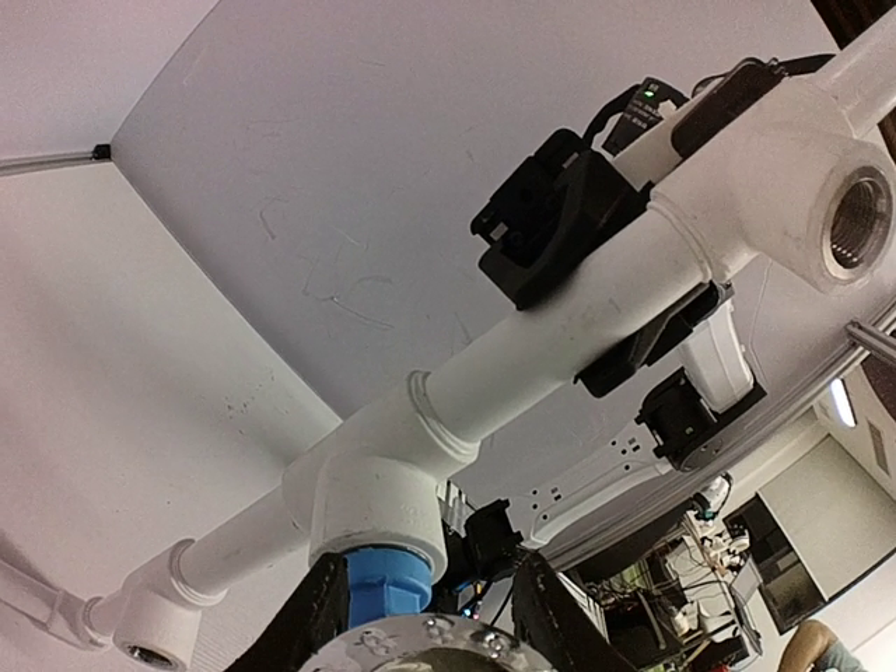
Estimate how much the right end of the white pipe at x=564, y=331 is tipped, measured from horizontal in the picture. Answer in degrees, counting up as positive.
37
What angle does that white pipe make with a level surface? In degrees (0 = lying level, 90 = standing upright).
88°.
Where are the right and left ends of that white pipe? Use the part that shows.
x=683, y=237 and x=441, y=421
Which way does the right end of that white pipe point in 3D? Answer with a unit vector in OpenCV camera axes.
(0.76, -0.60, -0.26)
